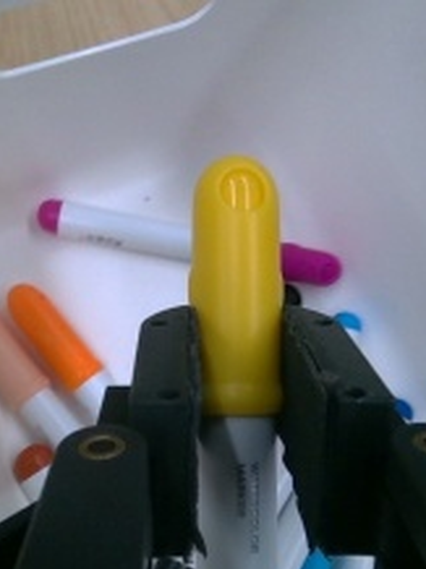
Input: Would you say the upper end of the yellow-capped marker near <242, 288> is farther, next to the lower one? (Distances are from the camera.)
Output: Yes.
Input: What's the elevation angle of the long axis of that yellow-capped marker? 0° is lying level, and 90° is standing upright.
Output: 2°.
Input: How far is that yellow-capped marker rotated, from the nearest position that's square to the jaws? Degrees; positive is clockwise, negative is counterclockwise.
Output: 4
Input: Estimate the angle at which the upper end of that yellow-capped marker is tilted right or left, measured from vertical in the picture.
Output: 2° right.
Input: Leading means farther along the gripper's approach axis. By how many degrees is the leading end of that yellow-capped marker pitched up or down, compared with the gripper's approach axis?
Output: 58° up.
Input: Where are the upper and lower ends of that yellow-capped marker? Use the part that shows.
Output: <247, 157> and <237, 416>
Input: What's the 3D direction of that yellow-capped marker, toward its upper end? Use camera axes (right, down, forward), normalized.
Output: [0.05, -0.95, 0.31]
